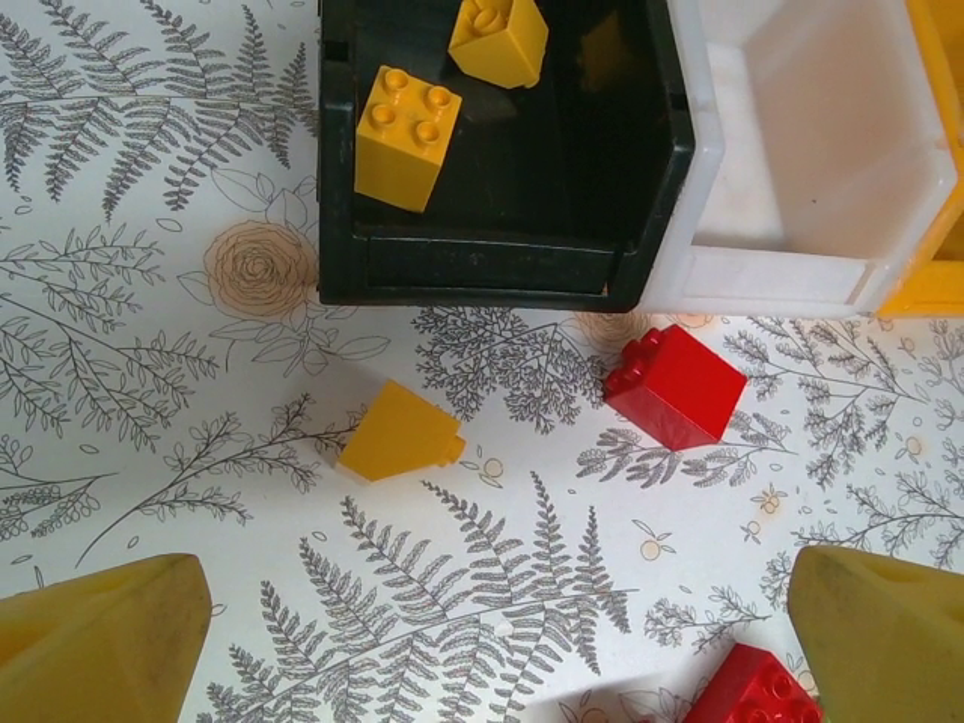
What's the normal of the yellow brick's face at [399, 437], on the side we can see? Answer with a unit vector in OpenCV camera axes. [0.26, -0.26, -0.93]
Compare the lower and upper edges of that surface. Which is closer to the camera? lower
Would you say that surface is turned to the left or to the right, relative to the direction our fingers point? right
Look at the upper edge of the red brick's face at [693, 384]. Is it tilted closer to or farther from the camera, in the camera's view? farther
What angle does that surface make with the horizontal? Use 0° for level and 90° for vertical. 1°
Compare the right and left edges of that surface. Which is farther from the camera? right
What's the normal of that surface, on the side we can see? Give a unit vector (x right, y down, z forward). [0.25, -0.25, -0.94]
